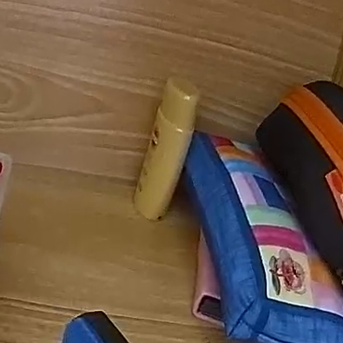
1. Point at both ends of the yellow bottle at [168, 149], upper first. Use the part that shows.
[184, 80] and [148, 218]
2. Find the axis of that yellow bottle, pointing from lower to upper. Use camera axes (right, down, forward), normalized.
(0.27, -0.87, -0.42)
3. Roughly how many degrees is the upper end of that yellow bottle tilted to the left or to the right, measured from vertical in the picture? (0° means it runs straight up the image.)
to the right by 15 deg
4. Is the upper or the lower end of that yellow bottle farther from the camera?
the lower end
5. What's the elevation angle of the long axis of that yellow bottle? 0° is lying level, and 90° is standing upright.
88 deg
